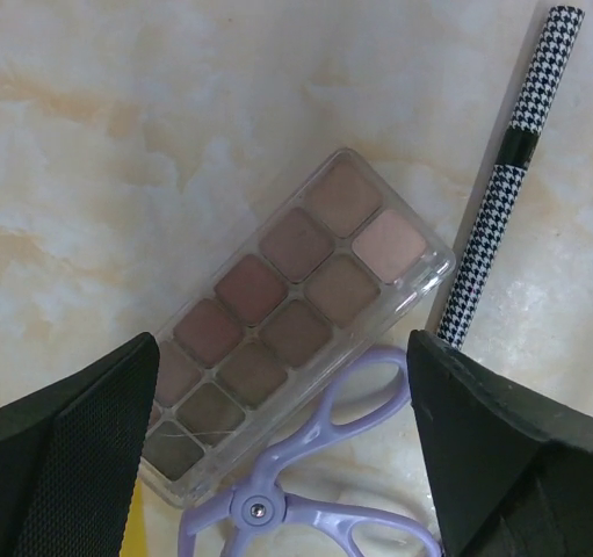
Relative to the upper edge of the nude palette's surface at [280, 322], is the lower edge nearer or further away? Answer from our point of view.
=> further away
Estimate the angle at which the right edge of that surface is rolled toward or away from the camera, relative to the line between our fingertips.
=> 3° toward
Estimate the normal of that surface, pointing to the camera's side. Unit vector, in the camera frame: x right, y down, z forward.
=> (-0.02, 0.18, -0.98)
